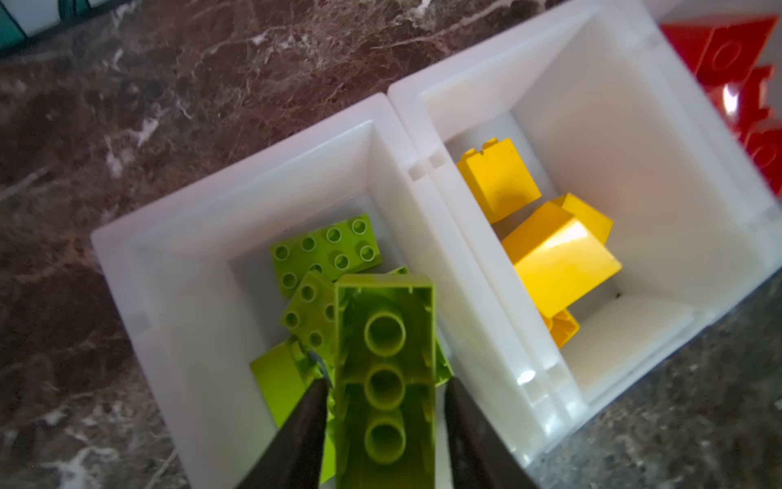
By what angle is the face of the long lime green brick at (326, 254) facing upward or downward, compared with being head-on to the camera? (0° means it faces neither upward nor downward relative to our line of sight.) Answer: upward by 6°
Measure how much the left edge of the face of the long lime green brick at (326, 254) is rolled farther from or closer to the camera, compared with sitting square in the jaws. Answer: closer to the camera by 6°
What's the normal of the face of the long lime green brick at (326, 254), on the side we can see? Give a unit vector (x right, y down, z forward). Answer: [0.14, -0.13, -0.98]
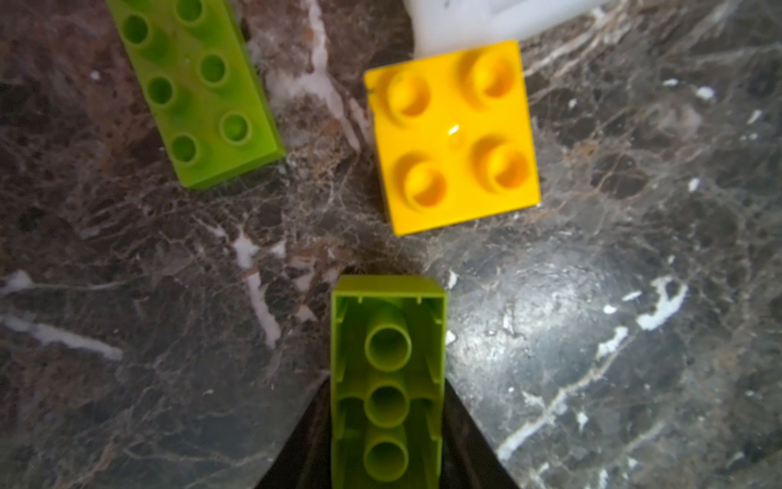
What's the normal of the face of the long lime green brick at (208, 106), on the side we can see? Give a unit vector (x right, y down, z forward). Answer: [0.05, 0.10, -0.99]
